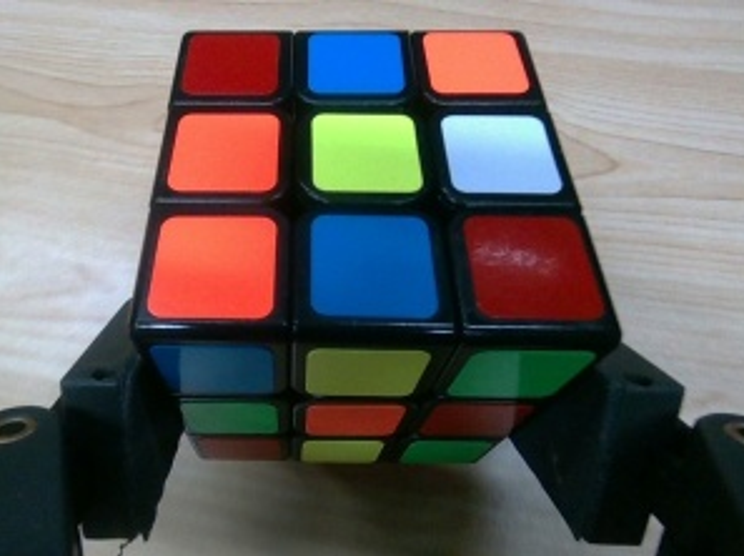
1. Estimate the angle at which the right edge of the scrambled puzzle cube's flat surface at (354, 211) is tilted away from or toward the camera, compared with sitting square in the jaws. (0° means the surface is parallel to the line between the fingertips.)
toward by 1°
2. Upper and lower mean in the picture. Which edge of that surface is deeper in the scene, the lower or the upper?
upper
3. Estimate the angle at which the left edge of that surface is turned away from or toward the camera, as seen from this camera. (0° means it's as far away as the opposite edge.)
toward by 6°
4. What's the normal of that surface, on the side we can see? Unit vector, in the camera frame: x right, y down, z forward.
x=0.12, y=-0.50, z=-0.86
